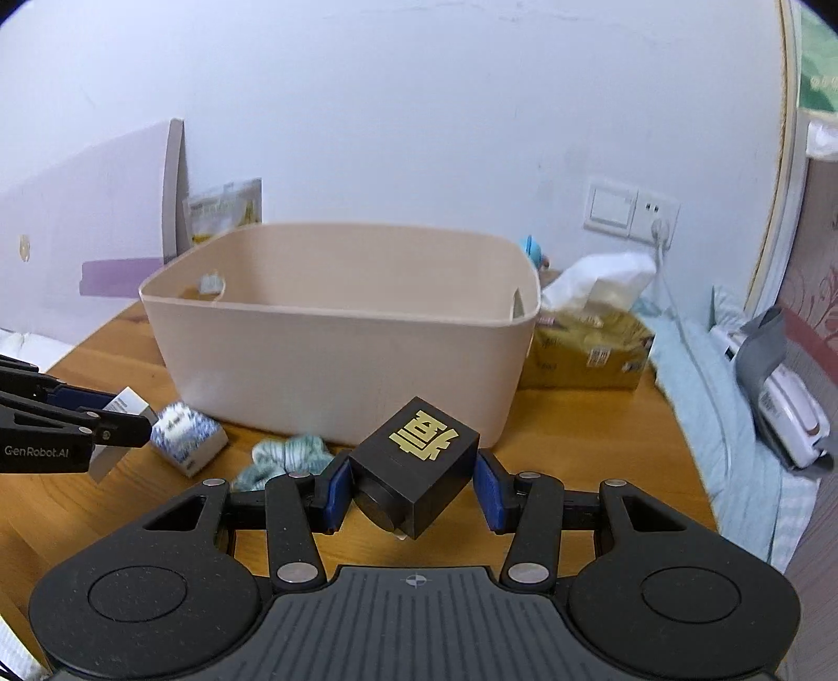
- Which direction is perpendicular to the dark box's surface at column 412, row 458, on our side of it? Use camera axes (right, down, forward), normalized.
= x=0.06, y=-0.76, z=-0.65
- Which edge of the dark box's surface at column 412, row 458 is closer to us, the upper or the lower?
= Lower.
